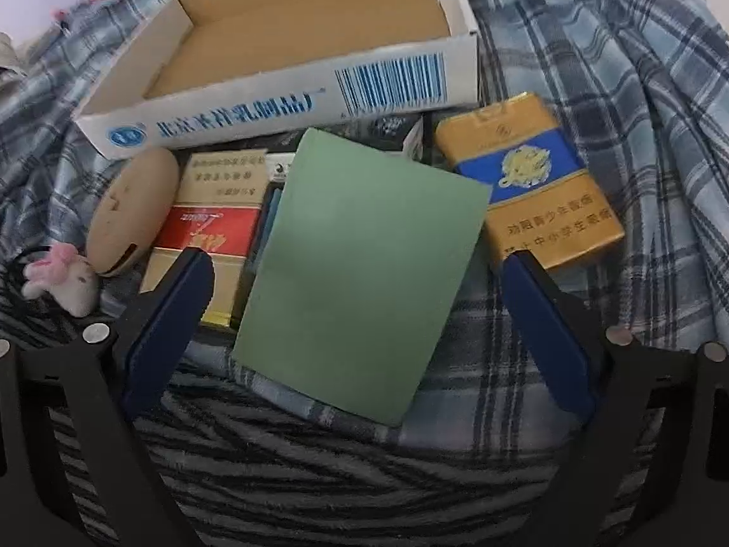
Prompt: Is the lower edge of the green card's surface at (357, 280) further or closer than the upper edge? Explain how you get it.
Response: Normal (right, down, forward): [-0.18, 0.14, -0.97]
Result: Further

